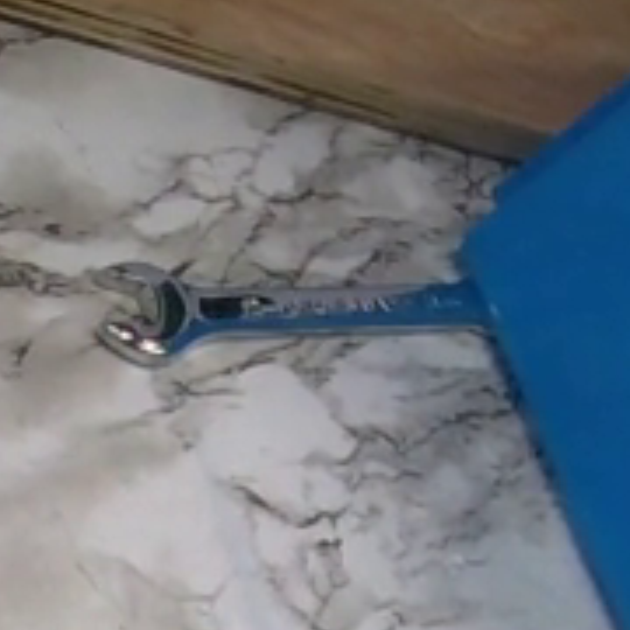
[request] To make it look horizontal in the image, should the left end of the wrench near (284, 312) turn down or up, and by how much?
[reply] Turn it up by 2 deg
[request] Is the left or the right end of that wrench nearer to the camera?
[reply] The left end
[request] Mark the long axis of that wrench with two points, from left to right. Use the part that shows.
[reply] (92, 318) and (489, 307)
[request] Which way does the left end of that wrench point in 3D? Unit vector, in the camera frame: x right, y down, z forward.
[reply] (-0.74, 0.00, -0.67)
